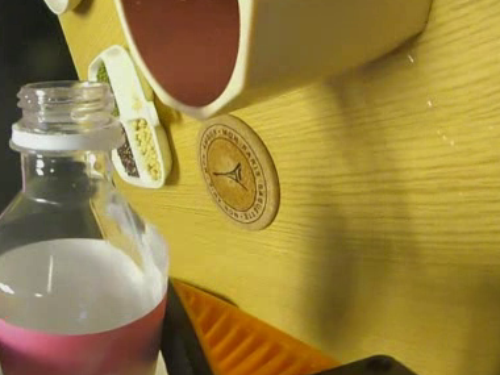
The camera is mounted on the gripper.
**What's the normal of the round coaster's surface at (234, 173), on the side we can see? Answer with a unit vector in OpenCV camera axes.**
[-0.76, 0.27, -0.59]

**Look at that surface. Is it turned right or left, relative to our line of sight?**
left

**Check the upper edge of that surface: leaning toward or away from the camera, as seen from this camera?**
toward the camera

